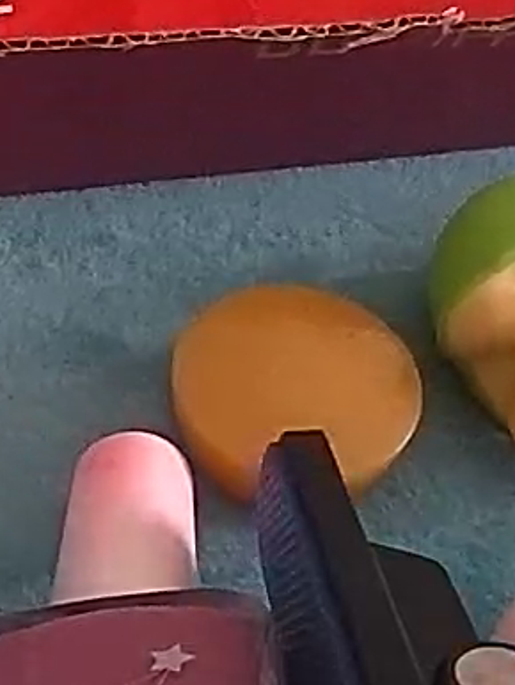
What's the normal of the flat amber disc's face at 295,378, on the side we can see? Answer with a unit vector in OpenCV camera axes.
(0.18, -0.61, -0.77)
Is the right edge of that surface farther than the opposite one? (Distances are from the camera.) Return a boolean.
true
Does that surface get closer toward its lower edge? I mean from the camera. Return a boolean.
true
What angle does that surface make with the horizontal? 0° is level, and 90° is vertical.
5 degrees
